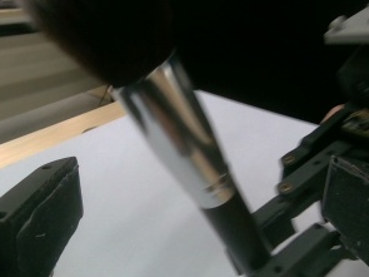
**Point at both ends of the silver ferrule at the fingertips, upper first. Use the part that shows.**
x=145, y=69 and x=220, y=204

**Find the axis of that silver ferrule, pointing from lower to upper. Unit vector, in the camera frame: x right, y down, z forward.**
x=-0.42, y=-0.76, z=-0.50

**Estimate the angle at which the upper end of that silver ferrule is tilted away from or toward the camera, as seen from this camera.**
32° toward the camera

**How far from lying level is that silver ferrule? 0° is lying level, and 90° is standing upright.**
62°

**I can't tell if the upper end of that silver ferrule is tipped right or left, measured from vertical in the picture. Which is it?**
left

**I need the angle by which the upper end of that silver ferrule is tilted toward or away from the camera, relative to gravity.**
5° toward the camera

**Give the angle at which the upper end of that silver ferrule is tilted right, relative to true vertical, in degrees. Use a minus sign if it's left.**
-27

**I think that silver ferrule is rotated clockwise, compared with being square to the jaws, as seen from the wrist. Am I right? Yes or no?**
no

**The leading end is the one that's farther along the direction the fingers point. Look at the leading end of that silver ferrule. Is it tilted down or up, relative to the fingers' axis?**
down

